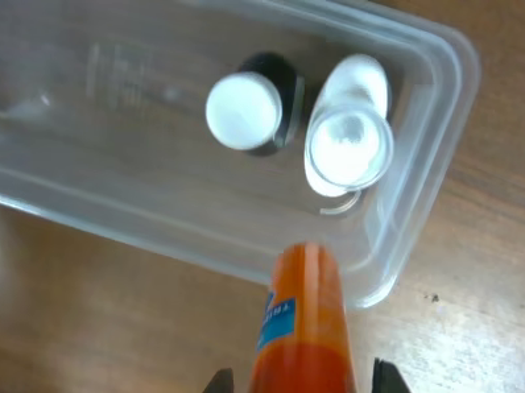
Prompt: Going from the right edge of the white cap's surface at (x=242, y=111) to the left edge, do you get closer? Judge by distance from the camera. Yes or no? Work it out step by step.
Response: Normal (right, down, forward): (-0.12, 0.20, -0.97)
Result: no

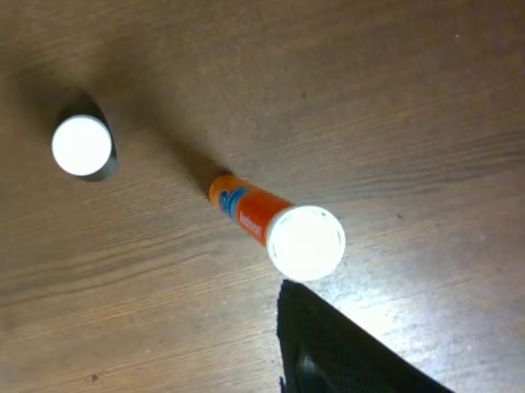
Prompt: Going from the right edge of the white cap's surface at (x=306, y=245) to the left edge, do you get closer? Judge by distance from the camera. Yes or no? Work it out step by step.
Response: Normal (right, down, forward): (0.29, 0.17, -0.94)
Result: yes

